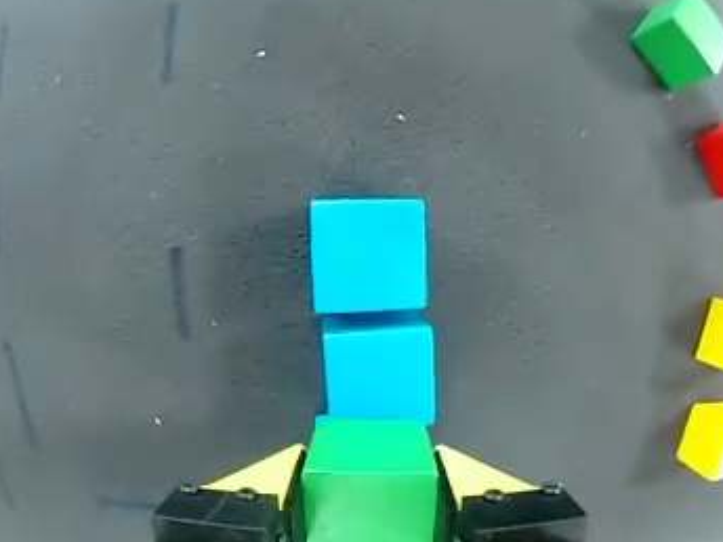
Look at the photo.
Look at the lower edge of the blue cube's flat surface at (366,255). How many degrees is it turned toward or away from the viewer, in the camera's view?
1° away
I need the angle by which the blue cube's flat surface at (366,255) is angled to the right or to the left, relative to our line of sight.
5° right
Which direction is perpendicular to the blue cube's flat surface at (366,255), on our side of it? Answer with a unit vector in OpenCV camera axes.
x=0.07, y=0.06, z=-1.00
